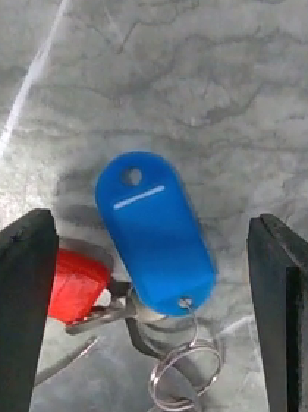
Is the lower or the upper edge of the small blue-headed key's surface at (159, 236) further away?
the lower edge
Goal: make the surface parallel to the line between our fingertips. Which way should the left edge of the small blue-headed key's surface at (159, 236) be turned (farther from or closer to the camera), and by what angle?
turn it farther from the camera by 5 degrees
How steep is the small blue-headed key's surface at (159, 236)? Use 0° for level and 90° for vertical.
9 degrees
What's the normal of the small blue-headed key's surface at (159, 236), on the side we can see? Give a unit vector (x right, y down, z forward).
[0.05, 0.29, -0.95]
